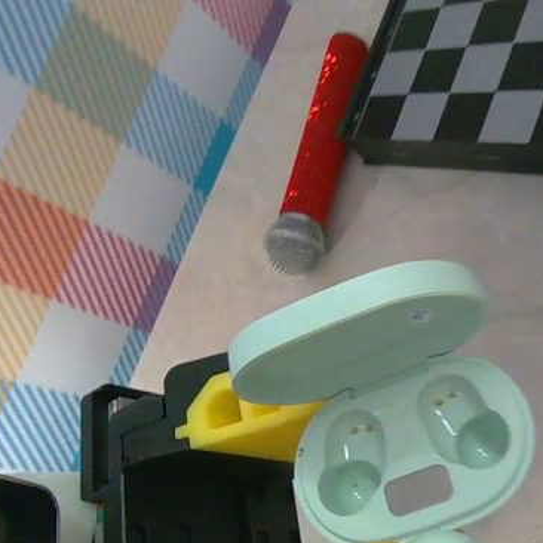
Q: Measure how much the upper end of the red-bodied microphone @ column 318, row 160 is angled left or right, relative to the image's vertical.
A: Right by 13 degrees
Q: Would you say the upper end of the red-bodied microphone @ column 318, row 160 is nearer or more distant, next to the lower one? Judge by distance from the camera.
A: More distant
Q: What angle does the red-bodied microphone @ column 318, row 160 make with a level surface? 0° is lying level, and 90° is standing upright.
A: 0 degrees
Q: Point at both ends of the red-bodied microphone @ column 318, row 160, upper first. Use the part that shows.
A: column 347, row 33 and column 292, row 274
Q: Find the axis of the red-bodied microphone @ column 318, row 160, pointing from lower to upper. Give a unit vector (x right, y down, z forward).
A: [0.22, -0.92, 0.31]
